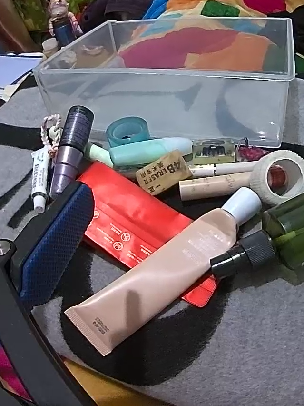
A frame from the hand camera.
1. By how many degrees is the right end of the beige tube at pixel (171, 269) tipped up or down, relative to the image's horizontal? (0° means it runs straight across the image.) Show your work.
Ends: right (254, 192); left (83, 335)
Result: up by 40°
